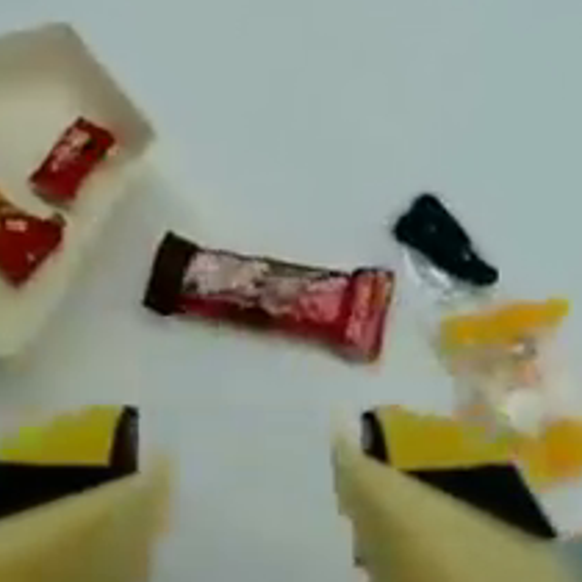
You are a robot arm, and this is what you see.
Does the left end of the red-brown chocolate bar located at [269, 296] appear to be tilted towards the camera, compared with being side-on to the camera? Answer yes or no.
no

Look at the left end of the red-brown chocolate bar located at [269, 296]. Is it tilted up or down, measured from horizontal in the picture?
up

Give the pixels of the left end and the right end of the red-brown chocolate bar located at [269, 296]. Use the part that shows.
[150, 270] and [388, 317]

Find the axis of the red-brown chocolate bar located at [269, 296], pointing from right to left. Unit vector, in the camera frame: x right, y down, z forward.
x=-0.98, y=-0.19, z=0.10

